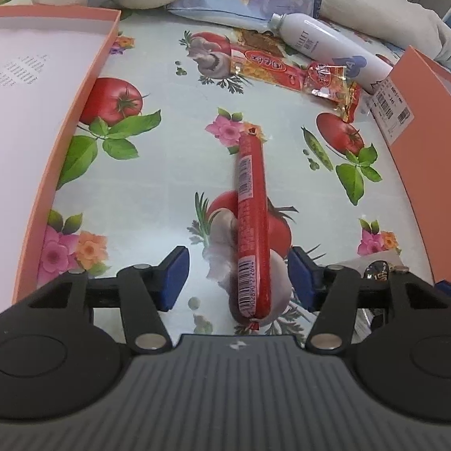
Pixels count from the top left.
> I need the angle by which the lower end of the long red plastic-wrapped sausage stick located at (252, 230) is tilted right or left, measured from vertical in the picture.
Right by 2 deg
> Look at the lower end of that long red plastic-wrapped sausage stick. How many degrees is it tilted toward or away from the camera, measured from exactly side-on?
Toward by 32 deg
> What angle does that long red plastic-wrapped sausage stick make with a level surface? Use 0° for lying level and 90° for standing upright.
1 deg
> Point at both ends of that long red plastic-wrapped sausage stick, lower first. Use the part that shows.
(254, 329) and (249, 129)
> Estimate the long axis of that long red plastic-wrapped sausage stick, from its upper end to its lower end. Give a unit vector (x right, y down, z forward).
x=-0.02, y=0.88, z=-0.48
